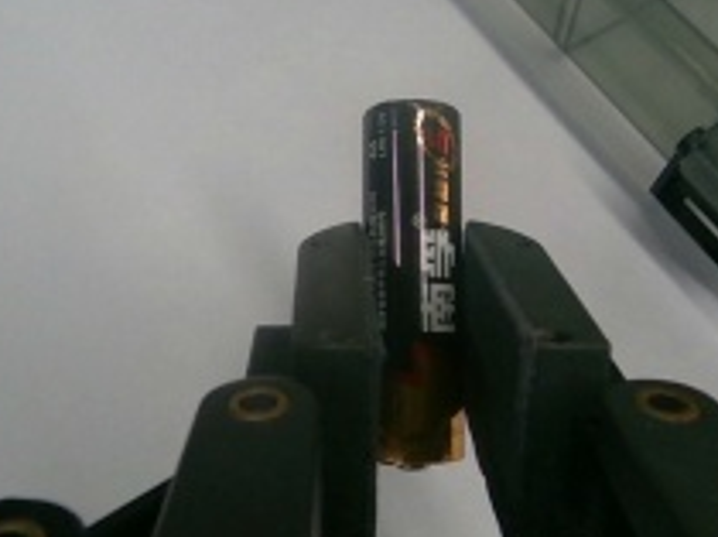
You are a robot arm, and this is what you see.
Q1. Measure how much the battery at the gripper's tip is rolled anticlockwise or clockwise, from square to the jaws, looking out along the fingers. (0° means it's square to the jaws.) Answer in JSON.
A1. {"direction": "anticlockwise", "degrees": 3}

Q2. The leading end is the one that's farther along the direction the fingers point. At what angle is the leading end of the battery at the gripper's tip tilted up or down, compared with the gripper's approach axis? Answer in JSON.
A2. {"direction": "up", "degrees": 70}

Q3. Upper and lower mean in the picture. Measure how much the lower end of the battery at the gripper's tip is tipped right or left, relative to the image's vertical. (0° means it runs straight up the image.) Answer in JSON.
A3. {"direction": "right", "degrees": 3}

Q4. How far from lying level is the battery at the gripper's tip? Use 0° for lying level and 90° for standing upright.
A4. 21°

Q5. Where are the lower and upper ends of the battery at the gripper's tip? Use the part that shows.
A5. (427, 466) and (409, 99)

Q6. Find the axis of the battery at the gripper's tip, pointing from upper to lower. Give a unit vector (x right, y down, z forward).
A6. (0.05, 1.00, -0.01)

